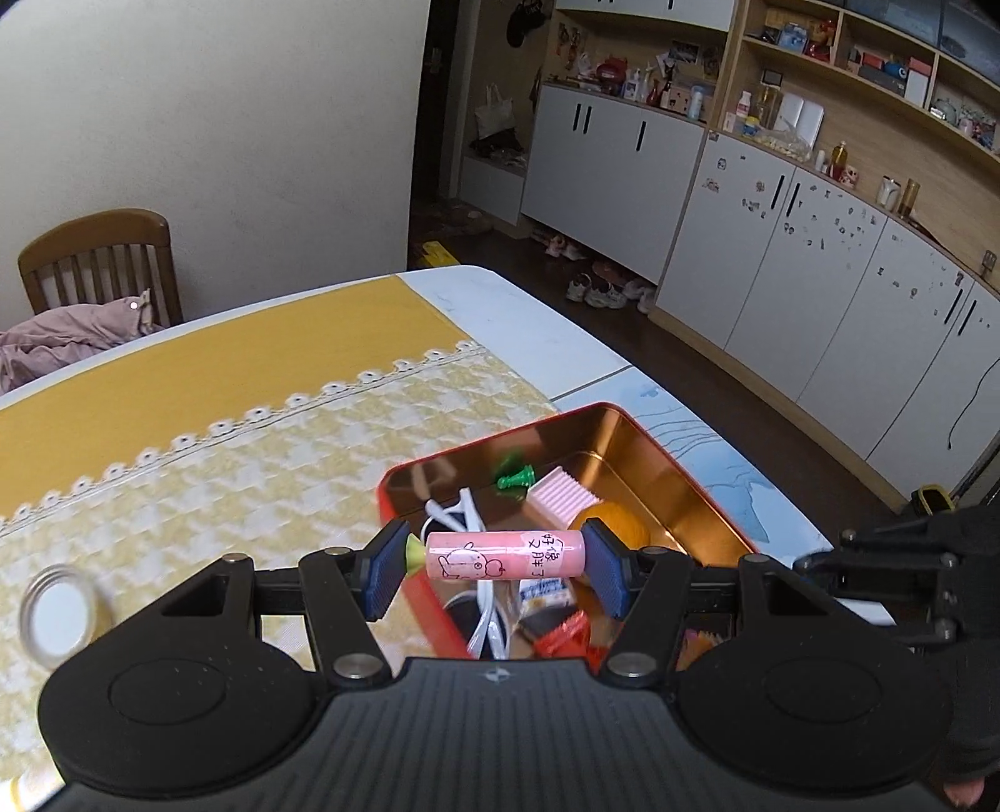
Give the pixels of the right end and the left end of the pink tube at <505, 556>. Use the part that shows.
<585, 554> and <425, 556>

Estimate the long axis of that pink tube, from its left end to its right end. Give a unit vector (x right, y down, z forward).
(1.00, -0.02, -0.02)

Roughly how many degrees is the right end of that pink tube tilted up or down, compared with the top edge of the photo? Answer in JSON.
{"direction": "up", "degrees": 1}

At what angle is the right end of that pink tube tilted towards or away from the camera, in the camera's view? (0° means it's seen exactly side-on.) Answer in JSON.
{"direction": "towards", "degrees": 1}

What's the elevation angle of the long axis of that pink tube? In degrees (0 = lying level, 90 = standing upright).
10 degrees

